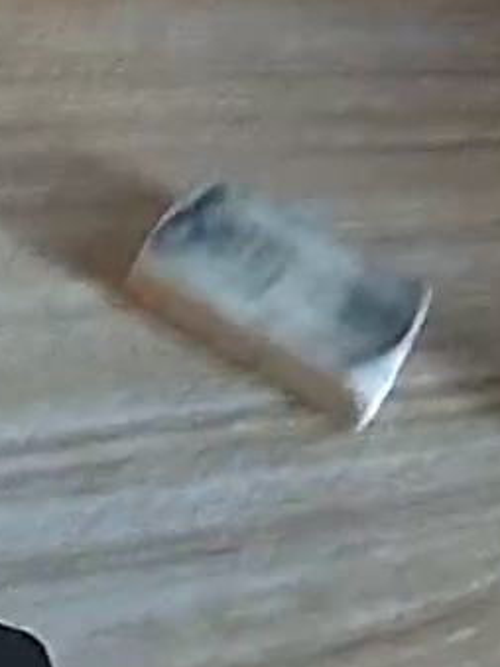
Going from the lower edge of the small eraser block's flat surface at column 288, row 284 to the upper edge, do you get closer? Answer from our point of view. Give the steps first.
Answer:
Normal (right, down, forward): (0.28, -0.56, -0.78)
Result: No
